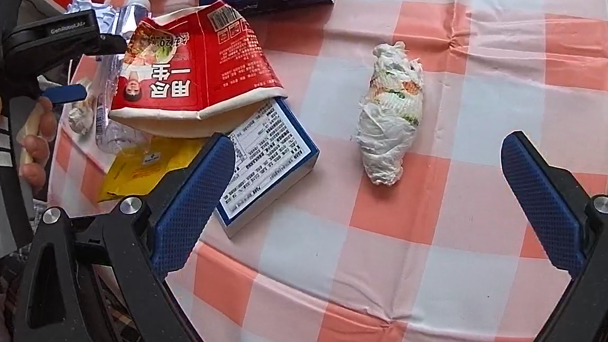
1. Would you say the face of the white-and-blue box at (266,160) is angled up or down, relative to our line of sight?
up
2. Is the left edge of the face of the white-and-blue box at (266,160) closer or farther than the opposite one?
farther
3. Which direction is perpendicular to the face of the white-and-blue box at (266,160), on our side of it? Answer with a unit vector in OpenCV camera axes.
x=-0.45, y=-0.13, z=-0.88
